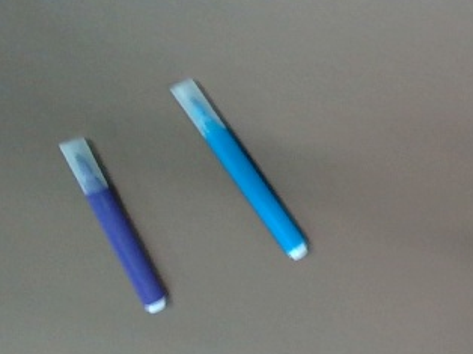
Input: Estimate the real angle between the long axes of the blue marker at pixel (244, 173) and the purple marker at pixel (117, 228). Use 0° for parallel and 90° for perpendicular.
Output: 14°
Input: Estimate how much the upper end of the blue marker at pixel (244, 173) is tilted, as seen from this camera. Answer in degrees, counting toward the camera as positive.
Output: 2
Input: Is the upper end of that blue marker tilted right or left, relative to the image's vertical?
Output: left
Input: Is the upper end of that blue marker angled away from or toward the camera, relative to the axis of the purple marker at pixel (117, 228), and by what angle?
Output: 8° away from the camera
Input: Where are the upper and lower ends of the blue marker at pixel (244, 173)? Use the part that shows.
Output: (180, 81) and (302, 257)
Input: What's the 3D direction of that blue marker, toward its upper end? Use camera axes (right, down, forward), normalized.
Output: [-0.54, -0.84, -0.04]
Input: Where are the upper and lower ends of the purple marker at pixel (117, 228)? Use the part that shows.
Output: (70, 140) and (161, 310)
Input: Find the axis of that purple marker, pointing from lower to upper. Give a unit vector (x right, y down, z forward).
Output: [-0.36, -0.92, -0.19]
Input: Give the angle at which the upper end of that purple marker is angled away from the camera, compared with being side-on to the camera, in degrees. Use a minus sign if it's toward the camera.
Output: -11
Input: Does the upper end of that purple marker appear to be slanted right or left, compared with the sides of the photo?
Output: left
